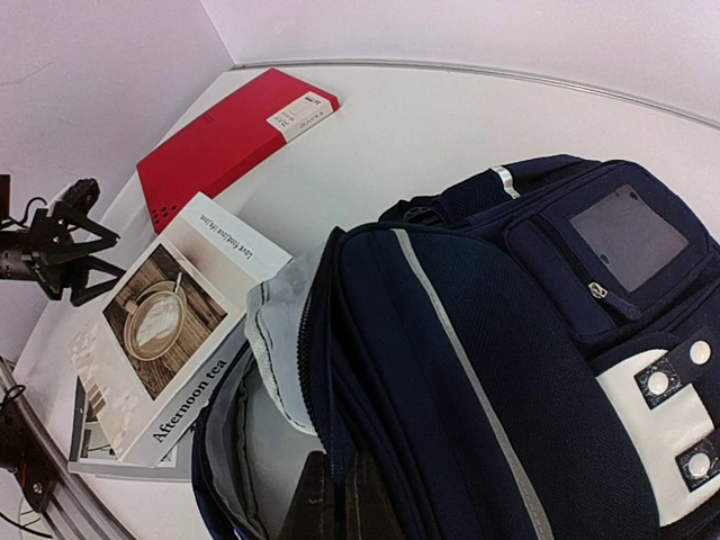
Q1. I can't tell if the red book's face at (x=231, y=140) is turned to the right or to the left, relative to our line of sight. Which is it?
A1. Left.

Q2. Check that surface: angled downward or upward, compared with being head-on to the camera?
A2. Up.

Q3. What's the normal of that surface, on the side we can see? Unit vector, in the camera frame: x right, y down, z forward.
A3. [-0.29, -0.52, -0.80]

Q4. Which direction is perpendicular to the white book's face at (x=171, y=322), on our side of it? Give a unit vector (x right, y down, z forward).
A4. [-0.24, -0.50, -0.83]

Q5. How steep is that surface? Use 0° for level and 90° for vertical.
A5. 0 degrees.

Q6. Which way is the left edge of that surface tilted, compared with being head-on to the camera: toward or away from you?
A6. Away.

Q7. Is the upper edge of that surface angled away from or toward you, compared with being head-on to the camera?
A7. Away.

